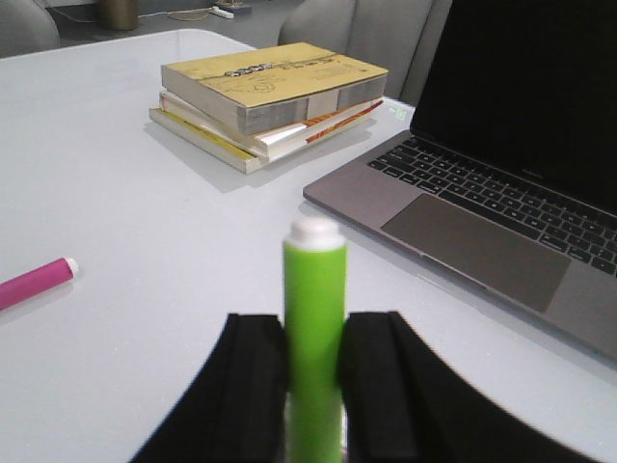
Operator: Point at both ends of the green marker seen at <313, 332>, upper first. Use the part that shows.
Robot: <312, 217> and <315, 462>
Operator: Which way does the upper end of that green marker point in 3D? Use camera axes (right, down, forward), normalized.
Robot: (-0.01, -0.94, -0.33)
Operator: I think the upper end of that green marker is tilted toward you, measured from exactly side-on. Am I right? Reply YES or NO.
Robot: YES
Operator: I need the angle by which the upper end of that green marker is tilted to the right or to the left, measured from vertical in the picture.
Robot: 1° left
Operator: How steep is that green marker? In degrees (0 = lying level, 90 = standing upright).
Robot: 71°
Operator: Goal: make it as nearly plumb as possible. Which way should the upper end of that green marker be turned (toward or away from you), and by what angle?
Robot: turn it 18° toward me
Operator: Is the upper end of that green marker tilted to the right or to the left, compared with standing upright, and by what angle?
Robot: 9° left
